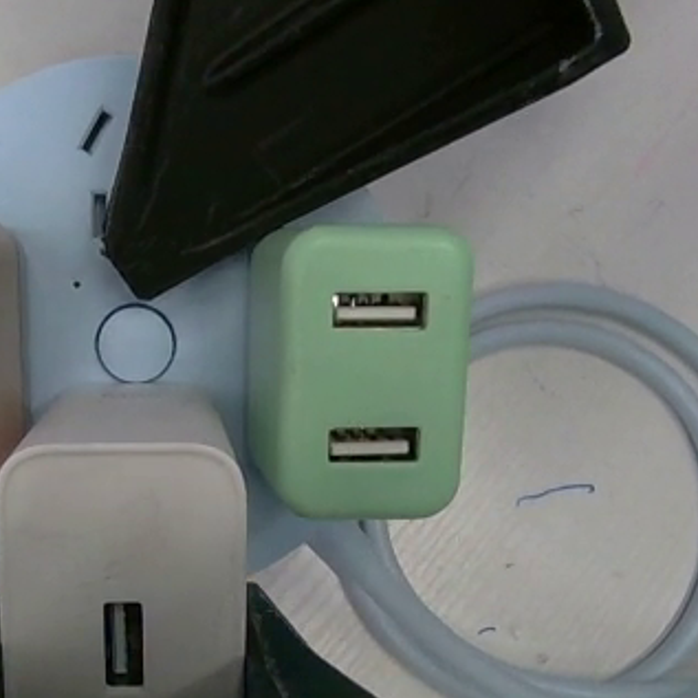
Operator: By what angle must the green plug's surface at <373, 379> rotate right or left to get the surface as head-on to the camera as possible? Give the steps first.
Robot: Normal (right, down, forward): x=0.22, y=0.13, z=-0.97
Result: Turn it 14 degrees left
